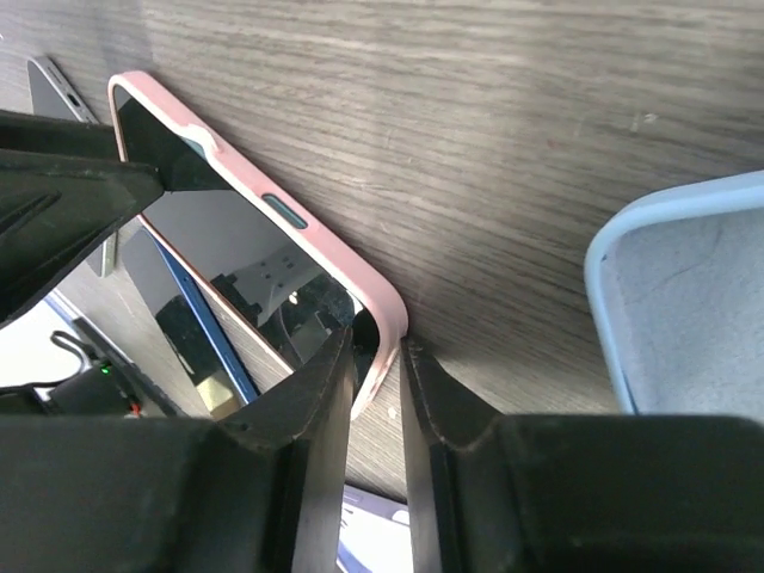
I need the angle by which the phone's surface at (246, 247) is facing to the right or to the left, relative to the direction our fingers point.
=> Left by 40 degrees.
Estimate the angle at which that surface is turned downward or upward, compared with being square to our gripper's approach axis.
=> Up by 11 degrees.
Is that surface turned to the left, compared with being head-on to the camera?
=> Yes.
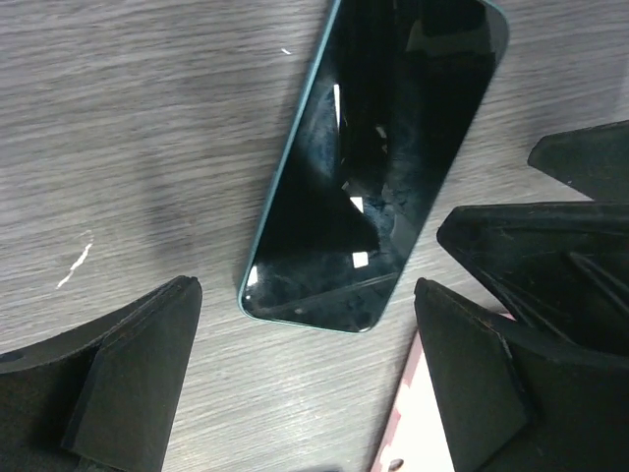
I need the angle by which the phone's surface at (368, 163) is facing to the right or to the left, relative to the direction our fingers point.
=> Right by 14 degrees.
